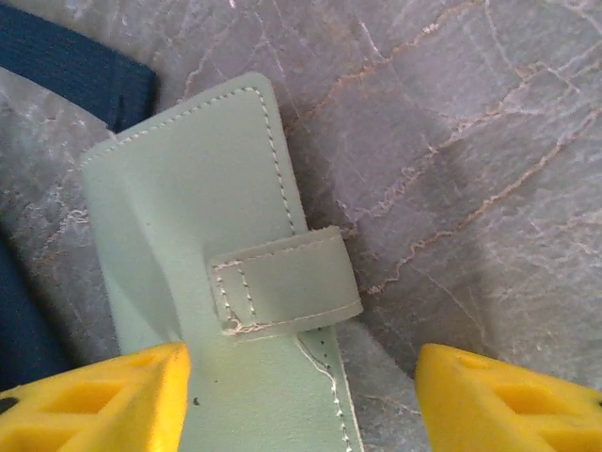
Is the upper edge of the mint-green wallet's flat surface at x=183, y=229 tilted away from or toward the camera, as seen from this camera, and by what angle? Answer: toward by 6°
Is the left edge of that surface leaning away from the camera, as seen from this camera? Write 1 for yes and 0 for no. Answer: 1
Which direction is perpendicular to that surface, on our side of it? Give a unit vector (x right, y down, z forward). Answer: (-0.35, 0.08, -0.93)
